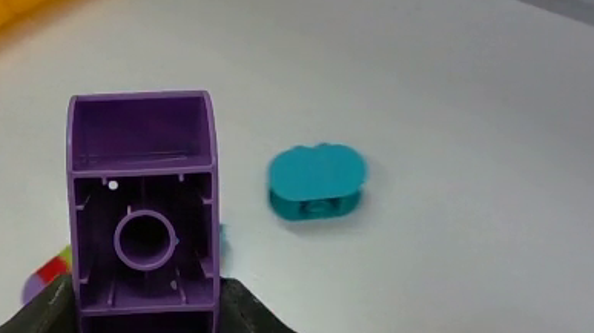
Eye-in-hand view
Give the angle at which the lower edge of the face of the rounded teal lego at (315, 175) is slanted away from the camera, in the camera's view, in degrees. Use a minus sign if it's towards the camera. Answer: -29
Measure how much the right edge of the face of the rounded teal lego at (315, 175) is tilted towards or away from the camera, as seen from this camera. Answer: Away by 3°.
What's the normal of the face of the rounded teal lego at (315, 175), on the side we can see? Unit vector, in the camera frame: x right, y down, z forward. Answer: x=0.02, y=-0.50, z=-0.86
